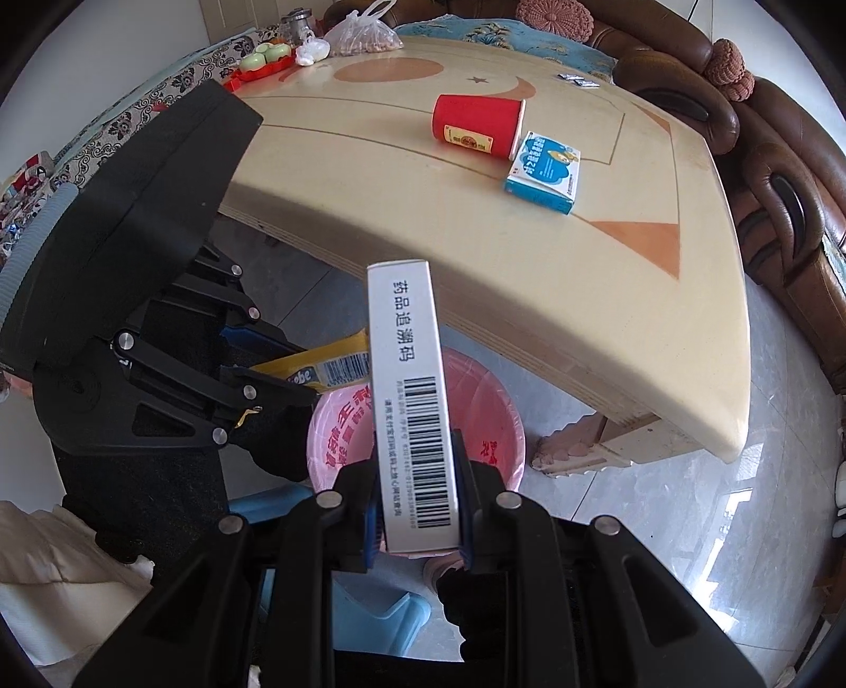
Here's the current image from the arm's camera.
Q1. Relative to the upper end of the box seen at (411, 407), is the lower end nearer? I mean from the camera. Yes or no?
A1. yes

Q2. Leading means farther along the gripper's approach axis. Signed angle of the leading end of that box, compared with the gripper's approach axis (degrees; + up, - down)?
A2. 58

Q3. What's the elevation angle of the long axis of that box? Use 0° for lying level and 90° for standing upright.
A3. 6°

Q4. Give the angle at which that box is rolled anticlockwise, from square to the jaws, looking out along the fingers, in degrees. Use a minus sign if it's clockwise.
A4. 9

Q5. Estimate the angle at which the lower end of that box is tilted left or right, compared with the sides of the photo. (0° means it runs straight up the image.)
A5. right by 7°

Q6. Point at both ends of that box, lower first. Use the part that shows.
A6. (430, 552) and (394, 261)

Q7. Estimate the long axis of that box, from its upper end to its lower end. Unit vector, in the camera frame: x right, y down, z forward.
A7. [0.13, 0.93, -0.33]

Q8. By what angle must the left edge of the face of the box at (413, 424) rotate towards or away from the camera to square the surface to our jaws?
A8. turn it towards the camera by 3°

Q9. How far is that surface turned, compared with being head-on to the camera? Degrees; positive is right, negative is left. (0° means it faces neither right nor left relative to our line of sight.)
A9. -4

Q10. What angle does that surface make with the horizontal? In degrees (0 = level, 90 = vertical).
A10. 6°

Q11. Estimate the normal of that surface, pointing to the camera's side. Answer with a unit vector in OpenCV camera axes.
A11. [-0.03, -0.33, -0.94]

